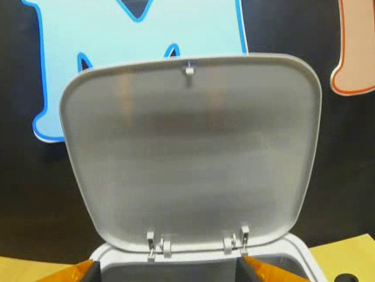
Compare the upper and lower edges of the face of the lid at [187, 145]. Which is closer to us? Upper.
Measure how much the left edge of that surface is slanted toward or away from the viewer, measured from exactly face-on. Toward by 3 degrees.
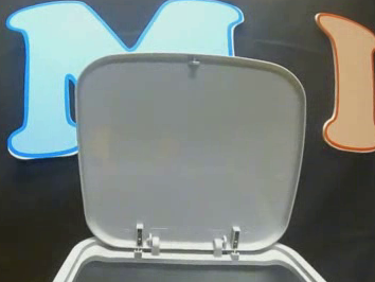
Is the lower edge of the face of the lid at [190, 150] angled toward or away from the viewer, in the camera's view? Away.
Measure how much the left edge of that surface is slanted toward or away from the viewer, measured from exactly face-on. Toward by 7 degrees.
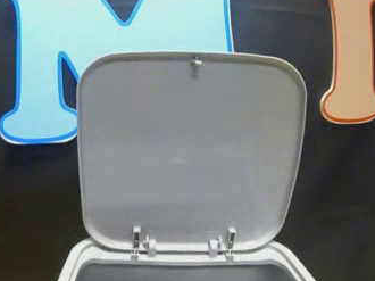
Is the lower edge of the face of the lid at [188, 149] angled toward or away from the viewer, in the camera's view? Away.
